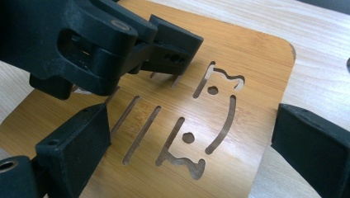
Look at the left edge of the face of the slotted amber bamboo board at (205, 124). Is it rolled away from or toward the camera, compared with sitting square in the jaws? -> away
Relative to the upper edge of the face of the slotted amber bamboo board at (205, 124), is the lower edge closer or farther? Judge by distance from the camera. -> closer
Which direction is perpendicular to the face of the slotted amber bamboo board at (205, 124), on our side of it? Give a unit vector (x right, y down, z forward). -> x=-0.15, y=-0.41, z=-0.90
